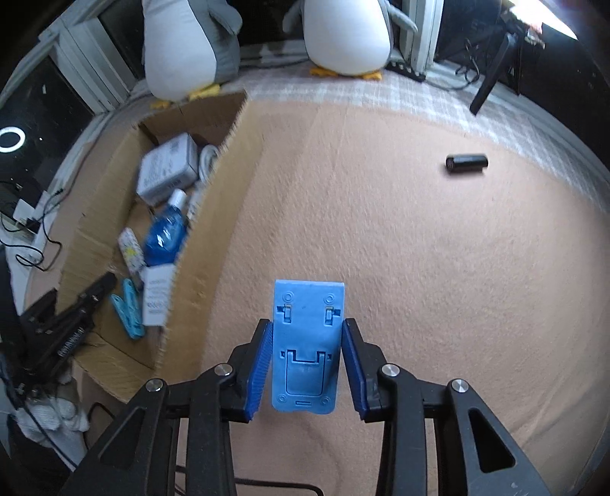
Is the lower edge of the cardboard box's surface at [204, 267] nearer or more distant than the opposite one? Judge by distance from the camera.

More distant

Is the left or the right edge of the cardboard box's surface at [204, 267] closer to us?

Left

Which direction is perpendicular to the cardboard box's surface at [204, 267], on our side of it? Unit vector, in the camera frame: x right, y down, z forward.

x=0.98, y=0.17, z=-0.05

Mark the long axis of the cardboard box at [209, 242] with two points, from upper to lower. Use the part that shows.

[265, 107] and [178, 385]

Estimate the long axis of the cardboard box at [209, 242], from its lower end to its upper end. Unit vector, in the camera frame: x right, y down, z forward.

x=0.18, y=-0.92, z=0.34

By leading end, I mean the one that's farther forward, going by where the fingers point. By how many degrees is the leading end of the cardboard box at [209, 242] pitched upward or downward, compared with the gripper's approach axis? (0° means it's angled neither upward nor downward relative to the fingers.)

Up by 59 deg

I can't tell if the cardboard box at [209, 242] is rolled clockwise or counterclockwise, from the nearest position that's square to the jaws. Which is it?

CW

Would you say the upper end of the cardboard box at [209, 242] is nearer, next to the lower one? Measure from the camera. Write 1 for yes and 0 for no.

0

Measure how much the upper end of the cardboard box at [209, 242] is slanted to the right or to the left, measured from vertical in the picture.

Right by 17 deg

